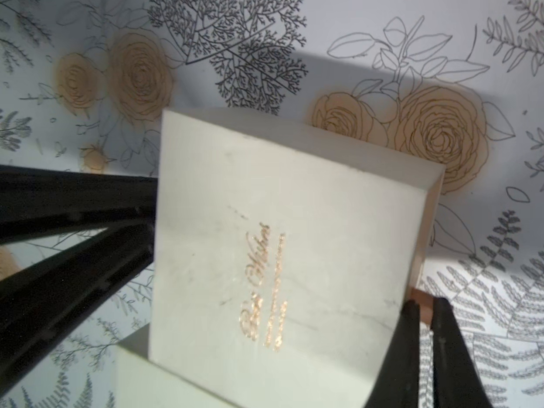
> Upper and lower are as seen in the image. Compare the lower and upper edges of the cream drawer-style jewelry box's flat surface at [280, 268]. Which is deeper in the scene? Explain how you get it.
Normal (right, down, forward): x=-0.62, y=0.28, z=-0.73
Result: lower
